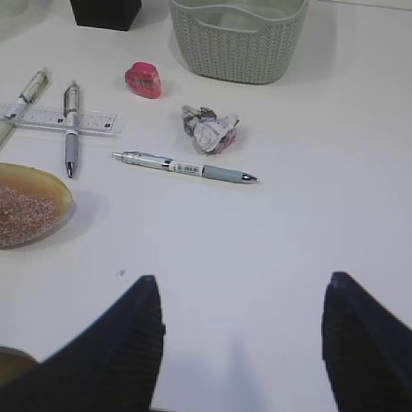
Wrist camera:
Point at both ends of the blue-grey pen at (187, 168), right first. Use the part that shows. (257, 181) and (113, 154)
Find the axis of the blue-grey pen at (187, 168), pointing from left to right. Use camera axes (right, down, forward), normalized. (0.97, 0.19, -0.17)
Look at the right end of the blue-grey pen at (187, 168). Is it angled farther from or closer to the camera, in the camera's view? closer
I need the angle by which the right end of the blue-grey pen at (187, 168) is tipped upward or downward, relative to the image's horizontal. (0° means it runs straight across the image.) 11° down
